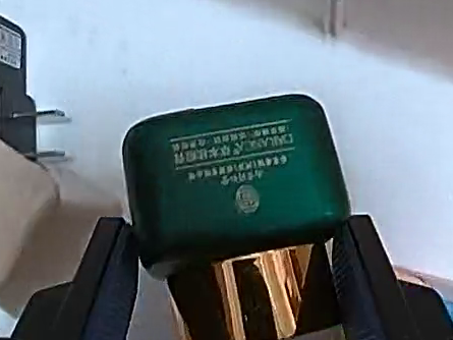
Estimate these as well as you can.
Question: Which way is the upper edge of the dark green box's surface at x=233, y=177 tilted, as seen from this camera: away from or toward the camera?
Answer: away

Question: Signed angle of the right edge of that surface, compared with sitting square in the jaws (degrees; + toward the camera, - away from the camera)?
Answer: 1

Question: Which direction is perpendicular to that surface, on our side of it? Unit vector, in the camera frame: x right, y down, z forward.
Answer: (-0.02, -0.20, -0.98)

